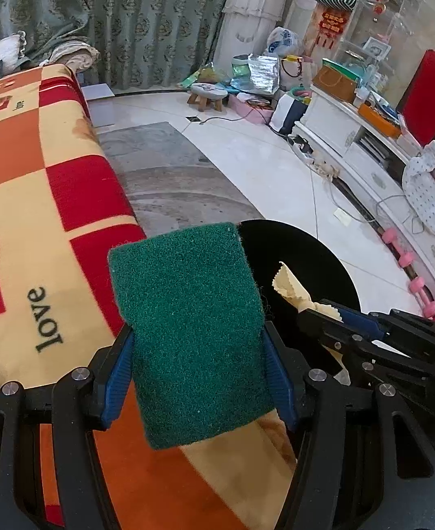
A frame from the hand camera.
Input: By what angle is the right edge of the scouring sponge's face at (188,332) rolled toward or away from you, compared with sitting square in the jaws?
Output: 6° away from me.
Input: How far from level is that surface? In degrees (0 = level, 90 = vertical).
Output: 18°.
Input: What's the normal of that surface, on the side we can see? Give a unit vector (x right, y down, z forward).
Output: (0.18, -0.27, -0.95)
